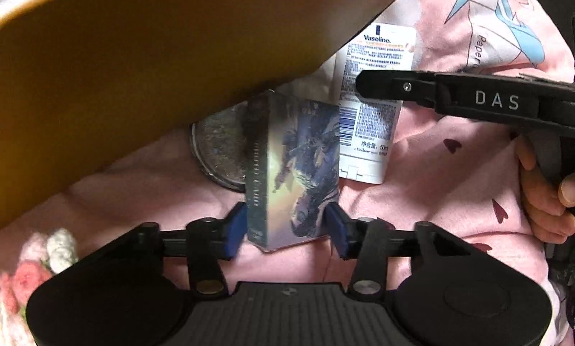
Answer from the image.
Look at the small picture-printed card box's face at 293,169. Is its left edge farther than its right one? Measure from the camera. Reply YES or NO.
NO
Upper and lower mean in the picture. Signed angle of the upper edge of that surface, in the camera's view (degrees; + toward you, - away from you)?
-3
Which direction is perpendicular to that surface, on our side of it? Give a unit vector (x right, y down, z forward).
[0.56, -0.03, -0.83]
